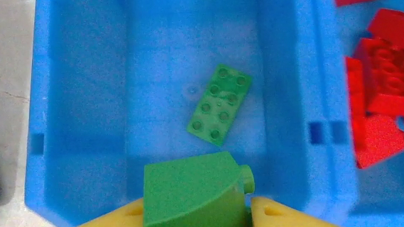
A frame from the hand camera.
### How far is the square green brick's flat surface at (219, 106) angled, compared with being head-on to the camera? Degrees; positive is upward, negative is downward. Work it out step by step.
Normal (right, down, forward): x=-0.09, y=-0.12, z=-0.99
Result: 8

